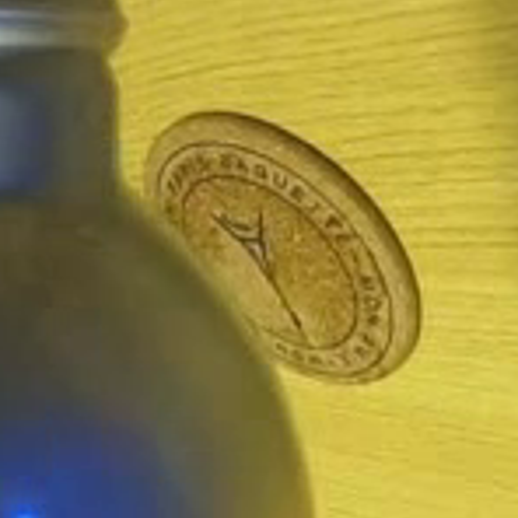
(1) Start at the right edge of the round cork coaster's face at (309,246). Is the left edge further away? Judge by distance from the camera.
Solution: Yes
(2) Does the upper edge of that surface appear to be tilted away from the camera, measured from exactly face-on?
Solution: No
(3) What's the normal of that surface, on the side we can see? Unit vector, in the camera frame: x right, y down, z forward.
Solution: (-0.60, 0.55, -0.58)
